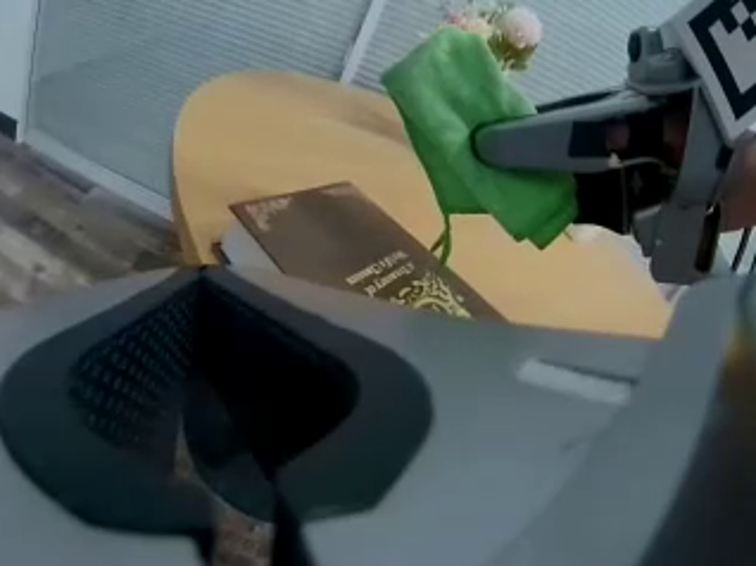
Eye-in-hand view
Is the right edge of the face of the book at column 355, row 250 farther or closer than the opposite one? farther
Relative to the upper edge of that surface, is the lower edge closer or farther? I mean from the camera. closer
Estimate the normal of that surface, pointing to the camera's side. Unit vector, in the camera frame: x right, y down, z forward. (0.52, -0.64, -0.57)
